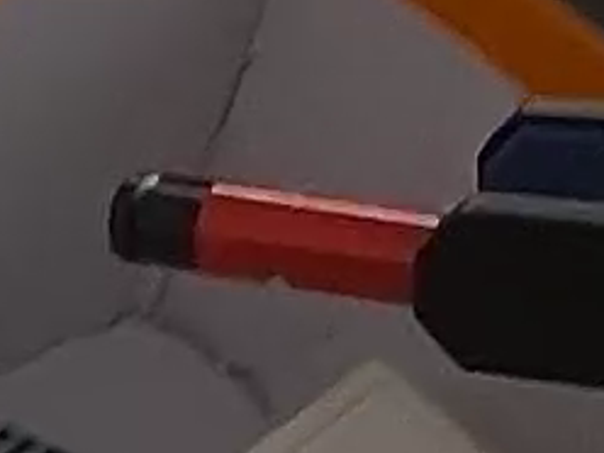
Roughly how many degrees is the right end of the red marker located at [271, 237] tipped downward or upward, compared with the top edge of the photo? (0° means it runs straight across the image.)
9° down
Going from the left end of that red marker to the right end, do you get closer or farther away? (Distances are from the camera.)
closer
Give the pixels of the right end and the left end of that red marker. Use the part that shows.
[431, 263] and [110, 210]
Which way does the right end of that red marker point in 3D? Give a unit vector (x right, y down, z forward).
[0.93, 0.15, -0.34]
